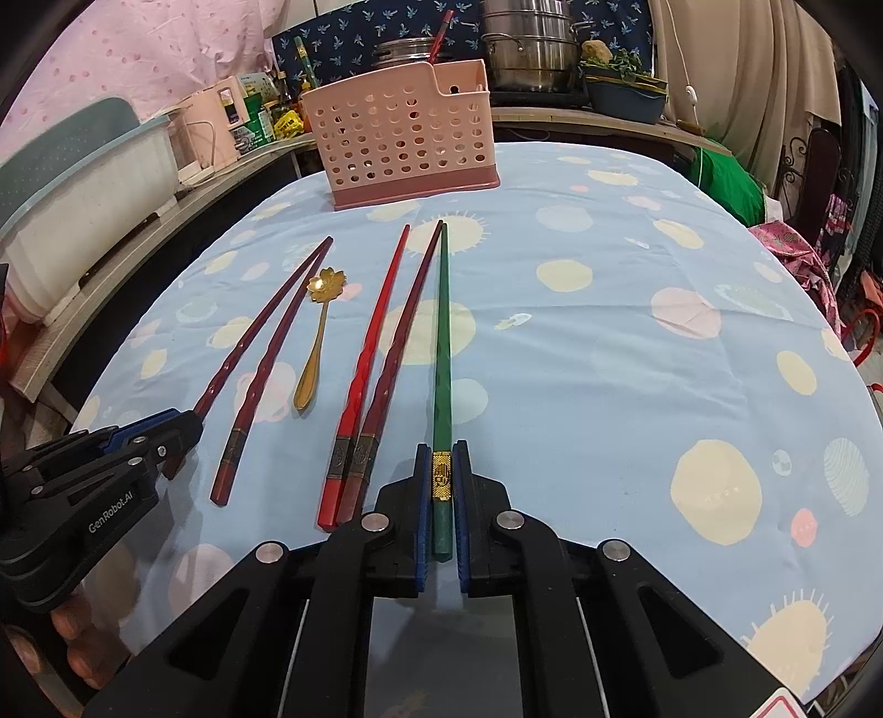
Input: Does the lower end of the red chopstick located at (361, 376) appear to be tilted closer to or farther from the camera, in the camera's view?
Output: closer
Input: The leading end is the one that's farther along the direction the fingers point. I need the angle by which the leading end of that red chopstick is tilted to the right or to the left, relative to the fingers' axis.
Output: 4° right
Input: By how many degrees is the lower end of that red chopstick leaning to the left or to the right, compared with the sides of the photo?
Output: 15° left
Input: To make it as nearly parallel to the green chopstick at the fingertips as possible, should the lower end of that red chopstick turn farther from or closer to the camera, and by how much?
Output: turn it 3° closer to the camera
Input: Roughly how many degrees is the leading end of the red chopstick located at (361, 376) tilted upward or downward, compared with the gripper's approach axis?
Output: 34° up
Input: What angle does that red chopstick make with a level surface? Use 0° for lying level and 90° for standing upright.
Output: 1°
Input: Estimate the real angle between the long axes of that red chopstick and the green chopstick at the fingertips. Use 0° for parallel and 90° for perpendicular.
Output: 4°
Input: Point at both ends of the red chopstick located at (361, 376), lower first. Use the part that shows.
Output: (325, 530) and (408, 224)
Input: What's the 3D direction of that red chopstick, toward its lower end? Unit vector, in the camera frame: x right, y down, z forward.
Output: x=-0.06, y=0.72, z=-0.69
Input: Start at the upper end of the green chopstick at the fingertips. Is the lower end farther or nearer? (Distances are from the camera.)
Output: nearer
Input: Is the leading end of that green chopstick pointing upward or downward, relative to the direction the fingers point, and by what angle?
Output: 31° up
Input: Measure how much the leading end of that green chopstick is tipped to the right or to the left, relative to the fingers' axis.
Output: 0°
